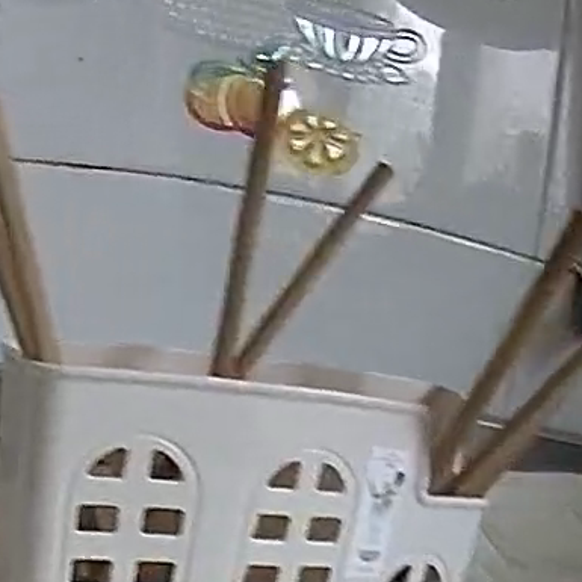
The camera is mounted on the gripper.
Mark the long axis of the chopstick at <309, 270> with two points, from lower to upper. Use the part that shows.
<230, 380> and <388, 163>

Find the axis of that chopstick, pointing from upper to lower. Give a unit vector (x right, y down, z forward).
[-0.57, 0.82, -0.09]

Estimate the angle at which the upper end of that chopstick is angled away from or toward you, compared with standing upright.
away by 9 degrees

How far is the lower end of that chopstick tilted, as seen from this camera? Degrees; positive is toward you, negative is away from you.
7

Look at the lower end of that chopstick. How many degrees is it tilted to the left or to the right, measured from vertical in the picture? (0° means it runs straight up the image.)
left by 36 degrees

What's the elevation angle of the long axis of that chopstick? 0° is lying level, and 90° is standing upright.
63 degrees

